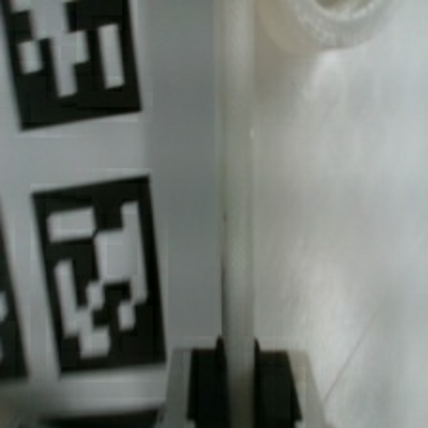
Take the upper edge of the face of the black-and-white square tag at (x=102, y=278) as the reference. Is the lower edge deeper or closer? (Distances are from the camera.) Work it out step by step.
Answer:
Normal (right, down, forward): (-0.04, 0.27, -0.96)
Result: Deeper.
